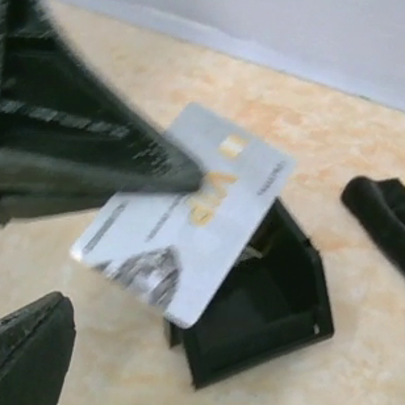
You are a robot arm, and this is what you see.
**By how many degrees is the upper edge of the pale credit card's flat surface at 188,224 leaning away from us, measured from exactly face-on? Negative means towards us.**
23

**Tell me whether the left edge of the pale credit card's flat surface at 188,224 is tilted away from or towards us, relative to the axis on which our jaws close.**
towards us

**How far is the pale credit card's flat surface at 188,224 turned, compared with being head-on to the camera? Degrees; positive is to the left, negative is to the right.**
-5

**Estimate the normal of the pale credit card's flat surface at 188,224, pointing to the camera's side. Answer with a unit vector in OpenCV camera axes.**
[0.11, -0.43, -0.90]

